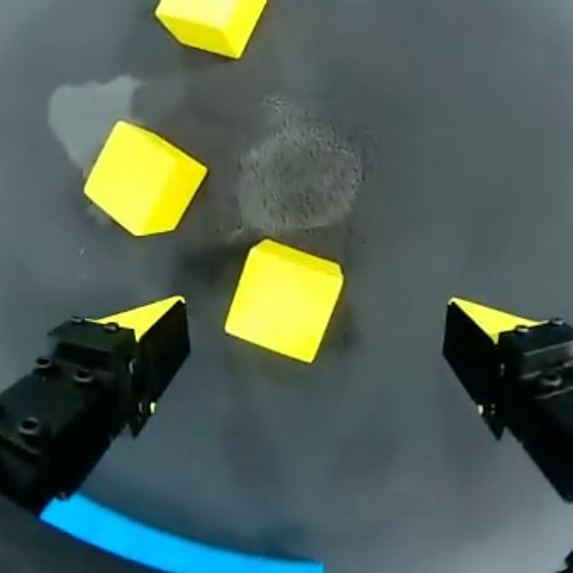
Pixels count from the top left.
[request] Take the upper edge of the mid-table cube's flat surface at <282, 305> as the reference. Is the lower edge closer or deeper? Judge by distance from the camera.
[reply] deeper
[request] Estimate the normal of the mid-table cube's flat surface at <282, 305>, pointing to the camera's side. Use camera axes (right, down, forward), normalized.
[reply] x=-0.10, y=0.20, z=-0.97
